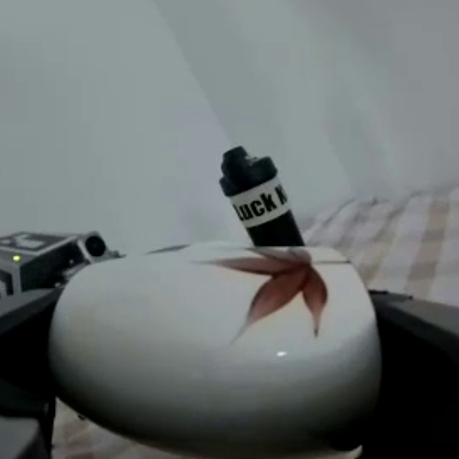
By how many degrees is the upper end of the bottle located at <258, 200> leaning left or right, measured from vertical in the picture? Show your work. Ends: upper <231, 148>; lower <286, 254>
Result: 27 deg left
